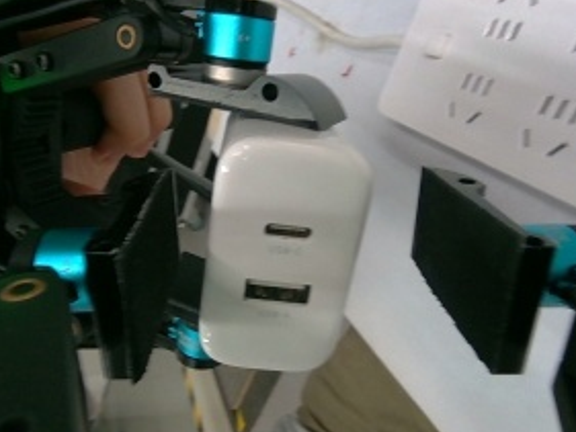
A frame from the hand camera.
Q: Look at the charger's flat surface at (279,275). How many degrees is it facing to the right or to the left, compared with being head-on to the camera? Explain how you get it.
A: Normal (right, down, forward): (-0.06, 0.32, -0.95)
Result: 5° left
